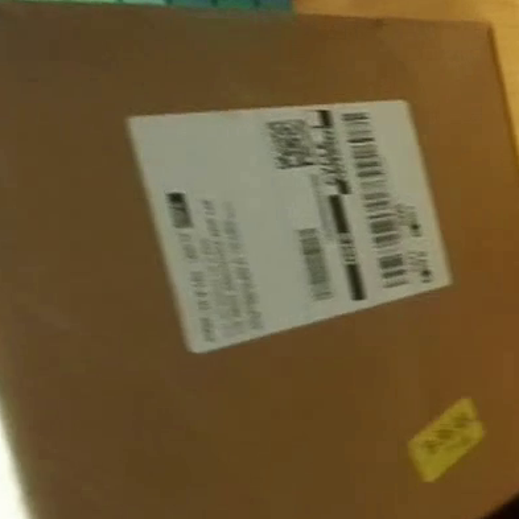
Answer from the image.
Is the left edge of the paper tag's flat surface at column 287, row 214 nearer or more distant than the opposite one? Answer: nearer
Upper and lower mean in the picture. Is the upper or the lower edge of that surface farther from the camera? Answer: the upper edge
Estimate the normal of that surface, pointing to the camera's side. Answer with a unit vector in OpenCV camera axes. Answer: x=0.53, y=-0.20, z=-0.82
